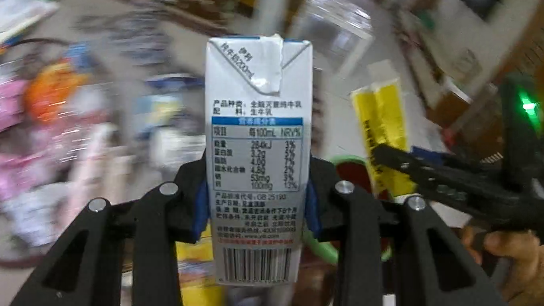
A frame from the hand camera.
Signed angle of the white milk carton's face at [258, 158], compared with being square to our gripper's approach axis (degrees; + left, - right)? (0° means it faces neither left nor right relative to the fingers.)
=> 0
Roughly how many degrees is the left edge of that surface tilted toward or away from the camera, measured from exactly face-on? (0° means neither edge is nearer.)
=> 1 degree toward.
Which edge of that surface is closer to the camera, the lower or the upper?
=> Upper.
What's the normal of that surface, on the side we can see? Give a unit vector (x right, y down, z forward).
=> [0.08, 0.29, -0.95]
